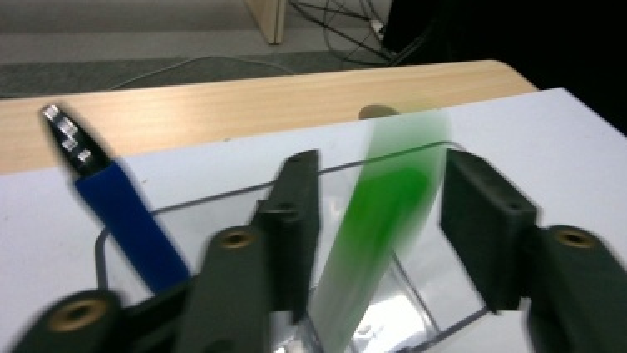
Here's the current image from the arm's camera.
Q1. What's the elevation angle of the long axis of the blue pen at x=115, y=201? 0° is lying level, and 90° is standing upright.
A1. 60 degrees

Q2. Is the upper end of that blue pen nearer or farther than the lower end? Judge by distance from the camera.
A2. nearer

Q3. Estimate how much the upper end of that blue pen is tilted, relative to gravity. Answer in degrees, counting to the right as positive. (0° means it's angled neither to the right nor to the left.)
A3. -12

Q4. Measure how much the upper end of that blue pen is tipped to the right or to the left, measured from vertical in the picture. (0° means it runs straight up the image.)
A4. to the left by 34 degrees

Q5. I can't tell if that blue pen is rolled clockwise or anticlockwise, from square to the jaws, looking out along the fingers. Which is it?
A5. anticlockwise

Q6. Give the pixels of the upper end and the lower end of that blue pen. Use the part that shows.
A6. x=49, y=104 and x=174, y=287

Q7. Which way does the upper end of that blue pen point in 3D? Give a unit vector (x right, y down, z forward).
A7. [-0.28, -0.82, -0.50]

